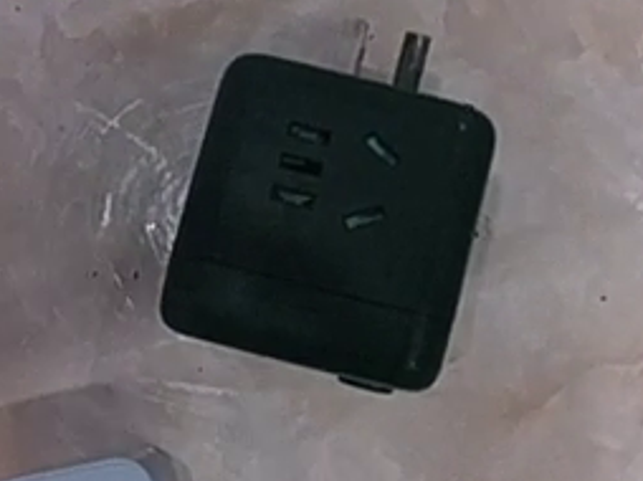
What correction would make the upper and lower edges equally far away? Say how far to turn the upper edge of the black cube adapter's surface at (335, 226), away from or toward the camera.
Turn it 7° toward the camera.
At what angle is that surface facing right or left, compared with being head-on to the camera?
1° left.
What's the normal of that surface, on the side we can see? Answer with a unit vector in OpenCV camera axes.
(-0.03, -0.10, -0.99)
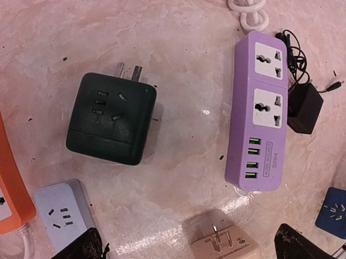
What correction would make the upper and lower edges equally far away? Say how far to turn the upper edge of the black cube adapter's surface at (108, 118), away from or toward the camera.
Turn it 7° toward the camera.
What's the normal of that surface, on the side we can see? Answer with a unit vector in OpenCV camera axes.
(0.12, -0.06, -0.99)
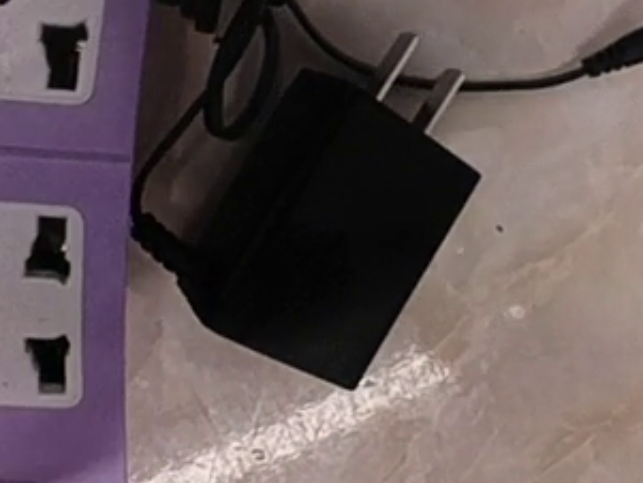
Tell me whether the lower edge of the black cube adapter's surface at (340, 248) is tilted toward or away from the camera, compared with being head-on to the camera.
Away from the camera.
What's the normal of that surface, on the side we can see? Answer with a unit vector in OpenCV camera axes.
(0.31, 0.27, -0.91)
